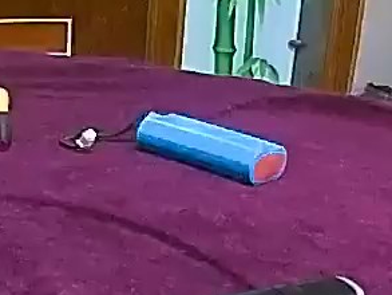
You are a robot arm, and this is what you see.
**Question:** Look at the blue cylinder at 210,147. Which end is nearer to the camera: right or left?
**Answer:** right

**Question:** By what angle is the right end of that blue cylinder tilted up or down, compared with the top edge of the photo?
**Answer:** down by 17 degrees

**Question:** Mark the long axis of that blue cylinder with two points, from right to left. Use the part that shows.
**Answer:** 284,171 and 135,126

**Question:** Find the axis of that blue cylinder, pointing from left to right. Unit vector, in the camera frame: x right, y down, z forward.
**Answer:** (0.85, 0.24, -0.46)

